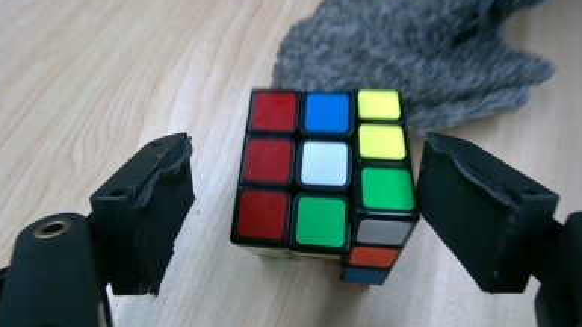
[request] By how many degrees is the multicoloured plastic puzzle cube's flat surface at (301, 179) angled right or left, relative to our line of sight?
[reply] left by 2 degrees
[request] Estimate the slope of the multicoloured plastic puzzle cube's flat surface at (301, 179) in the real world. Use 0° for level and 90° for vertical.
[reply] 6 degrees
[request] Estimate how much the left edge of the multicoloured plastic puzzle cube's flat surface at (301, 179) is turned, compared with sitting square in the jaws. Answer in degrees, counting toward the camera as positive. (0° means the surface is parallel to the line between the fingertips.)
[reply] -5
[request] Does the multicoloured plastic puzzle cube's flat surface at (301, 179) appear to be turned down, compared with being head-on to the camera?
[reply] no
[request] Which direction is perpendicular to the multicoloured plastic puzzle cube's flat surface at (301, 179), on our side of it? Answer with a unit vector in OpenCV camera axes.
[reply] x=-0.06, y=-0.38, z=-0.92
